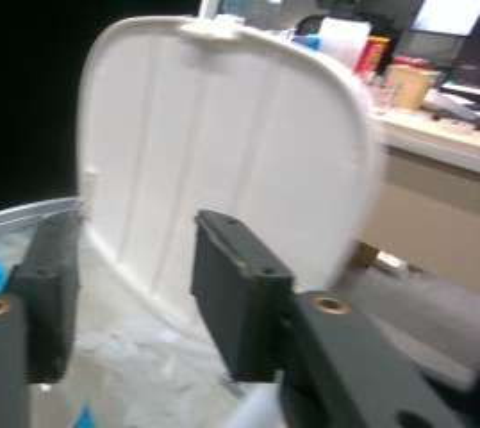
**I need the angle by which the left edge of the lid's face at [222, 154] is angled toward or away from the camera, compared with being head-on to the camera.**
37° away

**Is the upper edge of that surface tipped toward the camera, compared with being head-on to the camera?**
yes

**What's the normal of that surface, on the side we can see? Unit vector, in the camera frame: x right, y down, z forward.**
(-0.57, 0.24, -0.79)

